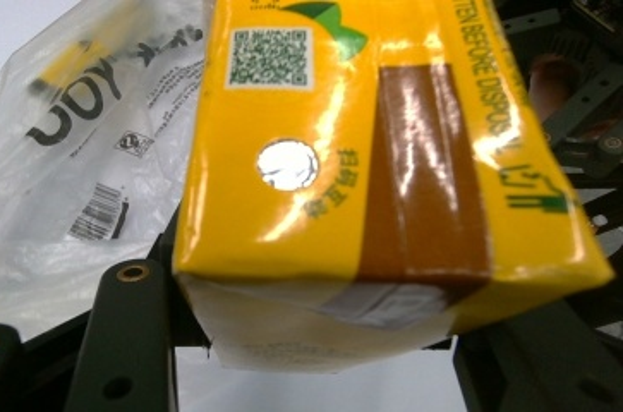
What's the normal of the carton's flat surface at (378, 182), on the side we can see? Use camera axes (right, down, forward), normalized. (0.11, -0.37, -0.92)
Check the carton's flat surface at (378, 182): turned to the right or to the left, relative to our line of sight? to the right
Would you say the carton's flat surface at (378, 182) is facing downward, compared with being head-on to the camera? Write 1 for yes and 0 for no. 0
